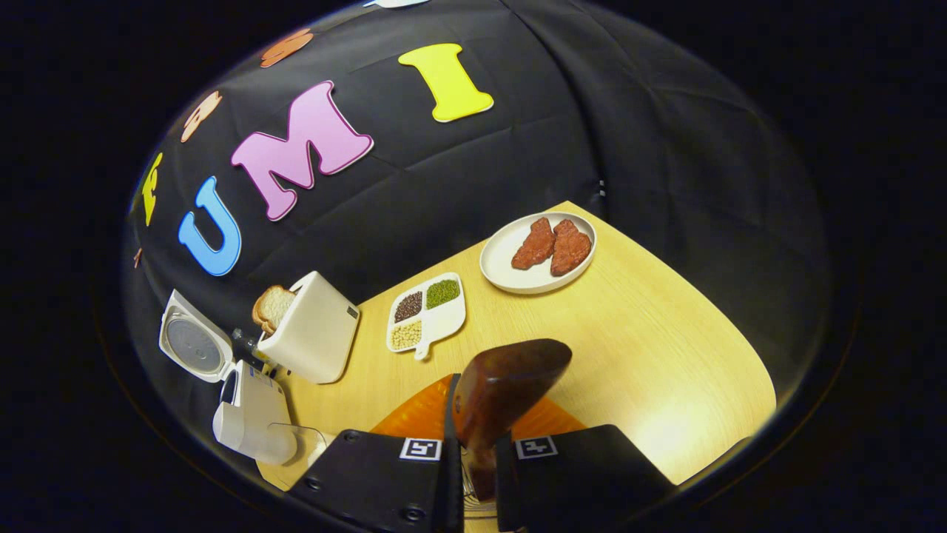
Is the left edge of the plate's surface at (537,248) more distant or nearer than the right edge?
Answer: more distant
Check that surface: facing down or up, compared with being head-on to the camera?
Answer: up
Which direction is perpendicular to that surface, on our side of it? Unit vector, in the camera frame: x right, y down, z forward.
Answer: [-0.53, -0.66, -0.54]
